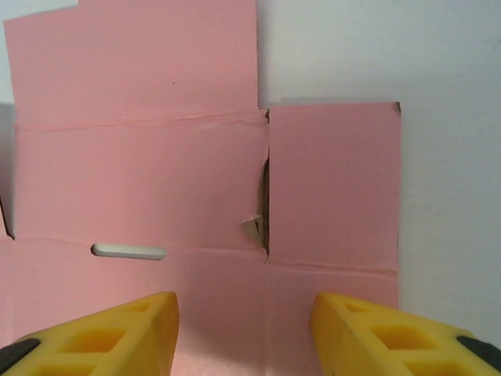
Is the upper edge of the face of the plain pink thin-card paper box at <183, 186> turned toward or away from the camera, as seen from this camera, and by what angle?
2° toward
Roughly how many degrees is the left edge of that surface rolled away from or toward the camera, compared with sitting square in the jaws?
14° away
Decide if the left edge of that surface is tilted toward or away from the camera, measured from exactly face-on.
away
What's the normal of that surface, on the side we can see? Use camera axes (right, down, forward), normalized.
x=-0.26, y=0.03, z=-0.97
